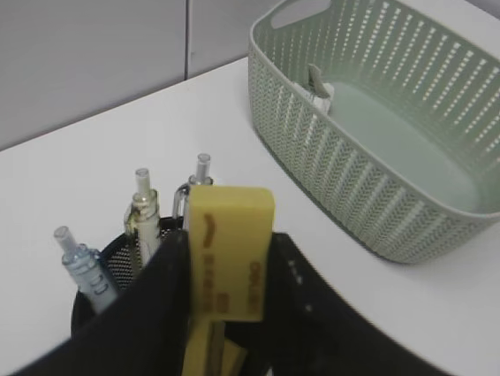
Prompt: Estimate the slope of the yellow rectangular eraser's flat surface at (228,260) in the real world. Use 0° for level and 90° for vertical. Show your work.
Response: Normal (right, down, forward): (0.12, 0.42, -0.90)
Up: (0.14, -0.58, -0.80)
Result: 60 degrees

